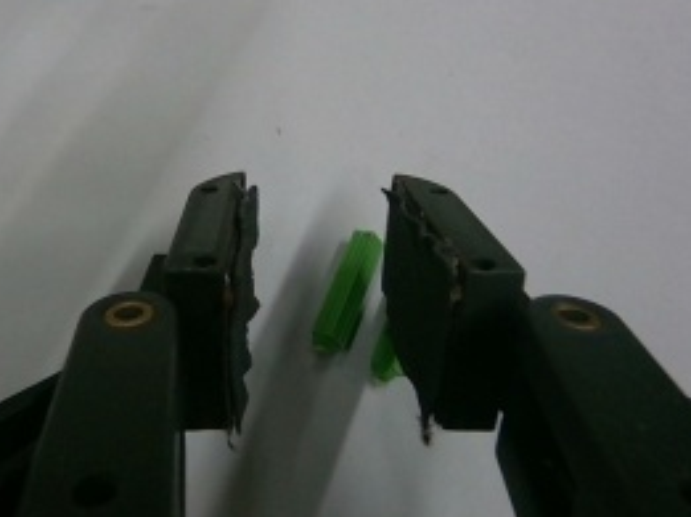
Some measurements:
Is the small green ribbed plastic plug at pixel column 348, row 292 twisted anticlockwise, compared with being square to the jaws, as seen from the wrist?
no
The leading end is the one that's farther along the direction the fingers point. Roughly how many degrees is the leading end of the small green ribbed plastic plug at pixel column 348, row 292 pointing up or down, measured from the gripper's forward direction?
42° up
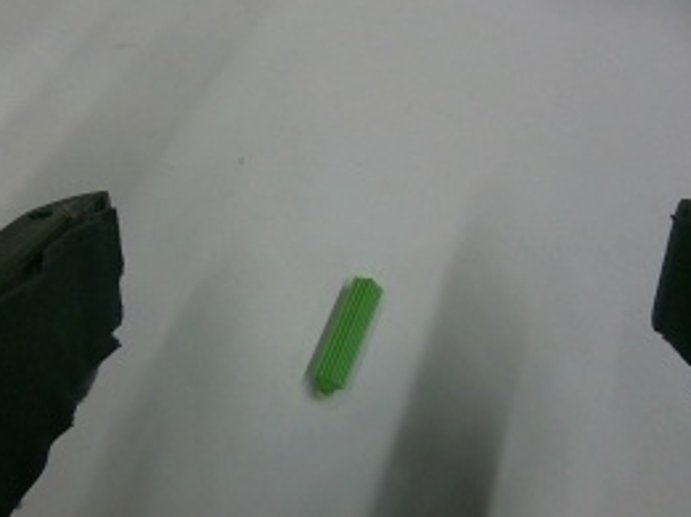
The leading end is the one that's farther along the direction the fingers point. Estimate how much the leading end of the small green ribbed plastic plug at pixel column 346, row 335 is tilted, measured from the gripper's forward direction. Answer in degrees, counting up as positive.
34
